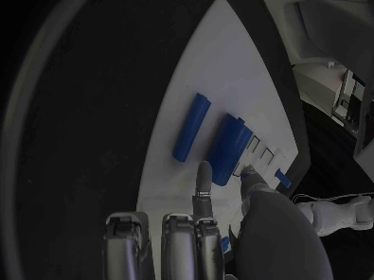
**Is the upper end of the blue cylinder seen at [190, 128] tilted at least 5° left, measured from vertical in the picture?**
nope

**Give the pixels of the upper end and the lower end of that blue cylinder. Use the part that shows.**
[205, 96] and [178, 159]

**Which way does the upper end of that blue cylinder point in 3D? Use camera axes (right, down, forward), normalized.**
(0.44, -0.88, -0.17)

